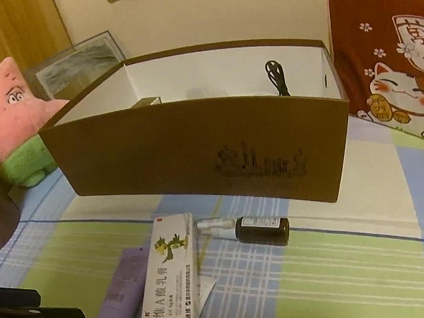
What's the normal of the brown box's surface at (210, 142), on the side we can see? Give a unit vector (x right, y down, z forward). x=-0.22, y=0.61, z=-0.76
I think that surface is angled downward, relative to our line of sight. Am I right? Yes.
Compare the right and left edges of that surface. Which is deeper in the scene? The left edge.
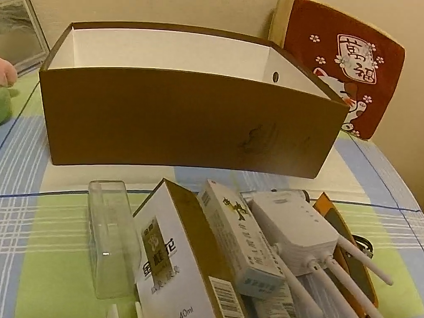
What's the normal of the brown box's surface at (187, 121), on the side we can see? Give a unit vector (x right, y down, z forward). x=0.20, y=0.62, z=-0.76
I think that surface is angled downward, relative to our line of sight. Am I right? Yes.
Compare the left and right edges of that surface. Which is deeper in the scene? The right edge.
